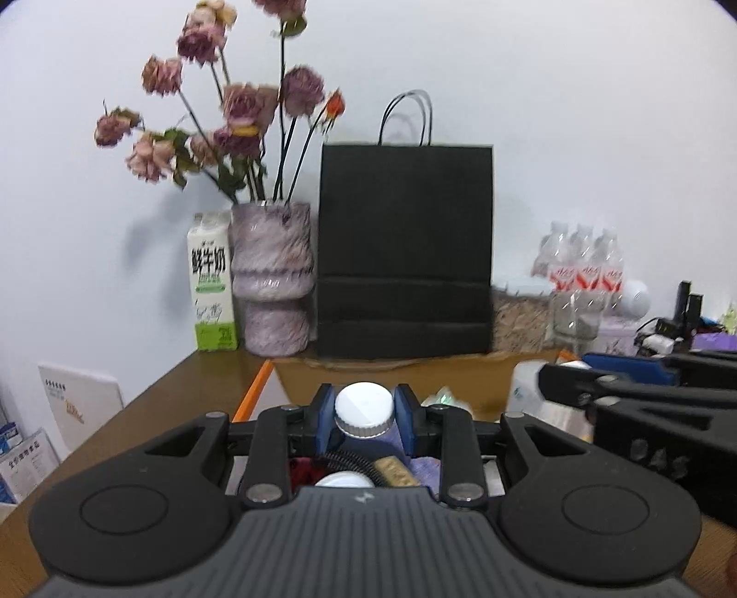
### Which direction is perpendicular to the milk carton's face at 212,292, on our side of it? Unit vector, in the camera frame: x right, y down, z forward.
[0.19, 0.20, -0.96]

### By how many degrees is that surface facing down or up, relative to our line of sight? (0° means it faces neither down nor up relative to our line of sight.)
11 degrees down

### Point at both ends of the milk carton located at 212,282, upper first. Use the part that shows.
207,213 and 221,351

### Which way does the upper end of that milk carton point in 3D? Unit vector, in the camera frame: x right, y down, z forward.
[-0.03, -0.98, -0.20]

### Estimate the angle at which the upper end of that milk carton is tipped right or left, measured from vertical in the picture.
6 degrees left

